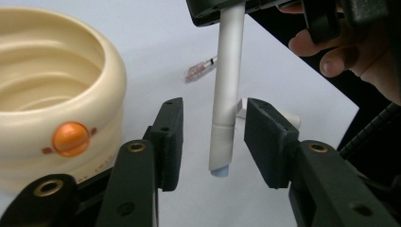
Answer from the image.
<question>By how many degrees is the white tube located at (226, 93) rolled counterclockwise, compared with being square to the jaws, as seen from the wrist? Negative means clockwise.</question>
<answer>-4</answer>
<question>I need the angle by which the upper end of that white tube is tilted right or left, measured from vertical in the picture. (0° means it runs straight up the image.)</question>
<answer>Right by 5°.</answer>
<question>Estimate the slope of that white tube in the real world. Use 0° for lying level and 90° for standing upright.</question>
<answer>44°.</answer>
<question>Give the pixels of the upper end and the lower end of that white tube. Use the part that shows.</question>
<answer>(234, 3) and (218, 176)</answer>
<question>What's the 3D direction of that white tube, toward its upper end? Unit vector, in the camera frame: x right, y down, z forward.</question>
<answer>x=0.07, y=-0.98, z=-0.18</answer>
